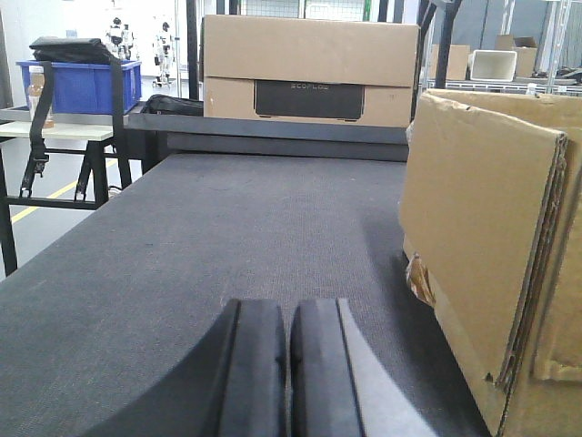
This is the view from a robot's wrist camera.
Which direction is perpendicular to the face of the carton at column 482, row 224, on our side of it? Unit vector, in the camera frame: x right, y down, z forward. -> [-1.00, -0.07, 0.01]
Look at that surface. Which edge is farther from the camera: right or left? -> left
